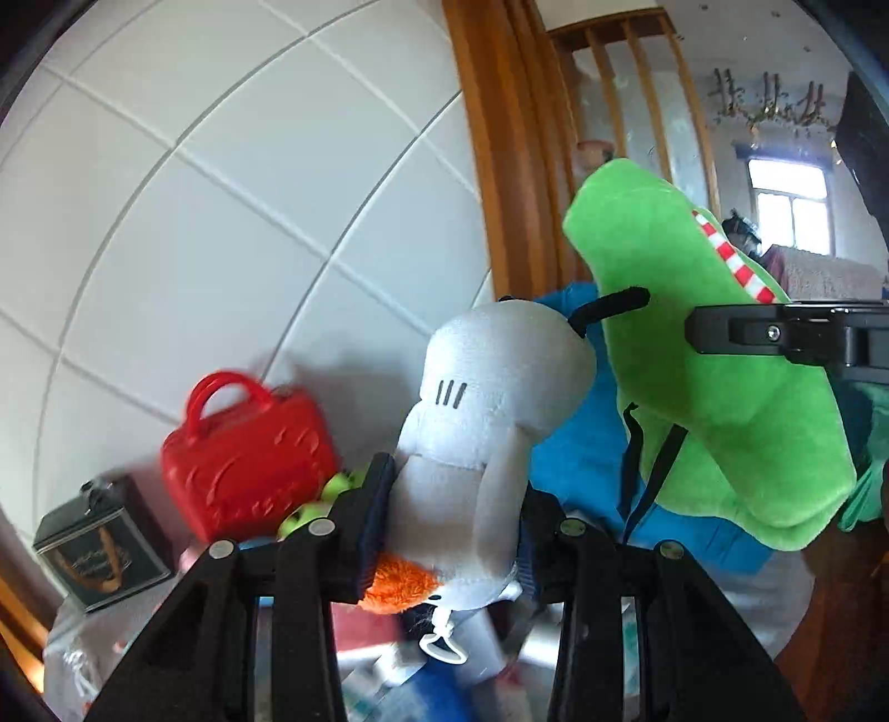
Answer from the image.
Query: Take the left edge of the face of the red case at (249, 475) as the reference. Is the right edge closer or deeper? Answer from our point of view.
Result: Deeper.
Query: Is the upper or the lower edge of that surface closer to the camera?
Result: The upper edge.
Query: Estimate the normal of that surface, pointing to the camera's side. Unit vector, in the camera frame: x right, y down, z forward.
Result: [0.67, 0.09, -0.74]
